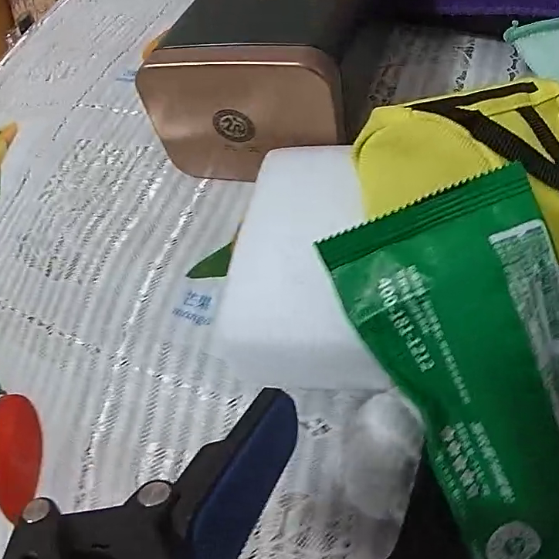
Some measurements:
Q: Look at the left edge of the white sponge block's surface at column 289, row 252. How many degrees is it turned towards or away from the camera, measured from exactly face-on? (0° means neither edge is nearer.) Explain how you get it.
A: Normal (right, down, forward): (-0.34, -0.48, -0.81)
Result: 22° away from the camera.
